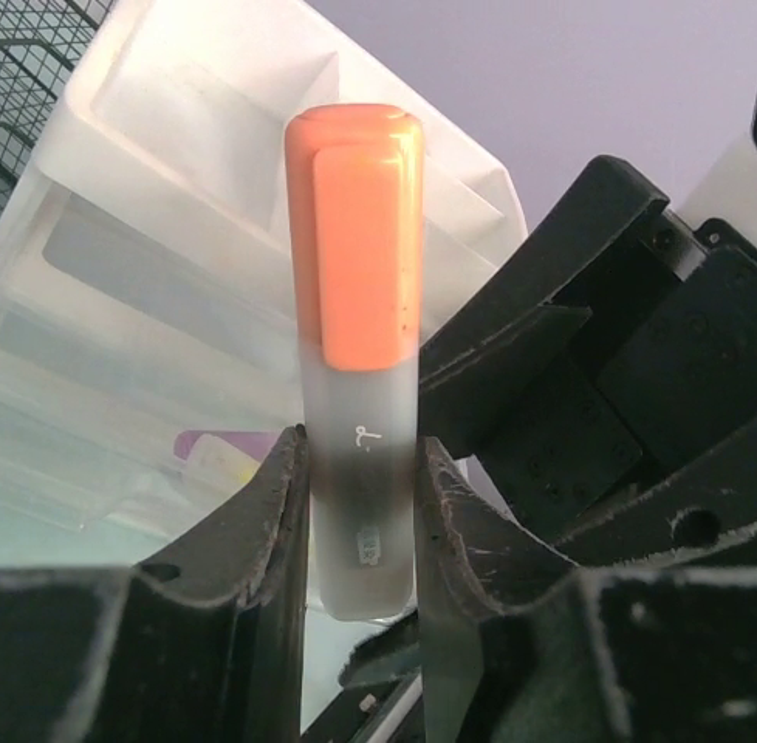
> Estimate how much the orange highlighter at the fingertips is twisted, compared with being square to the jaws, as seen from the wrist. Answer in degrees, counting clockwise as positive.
-1
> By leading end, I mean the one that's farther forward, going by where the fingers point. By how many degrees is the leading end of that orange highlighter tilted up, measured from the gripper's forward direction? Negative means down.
67
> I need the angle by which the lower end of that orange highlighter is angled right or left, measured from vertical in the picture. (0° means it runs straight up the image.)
2 degrees right
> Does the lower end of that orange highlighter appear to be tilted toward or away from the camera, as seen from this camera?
away
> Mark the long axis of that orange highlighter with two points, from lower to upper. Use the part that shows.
(x=370, y=619) and (x=354, y=104)
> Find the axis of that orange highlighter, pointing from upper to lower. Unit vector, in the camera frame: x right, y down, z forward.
[0.02, 0.89, 0.46]
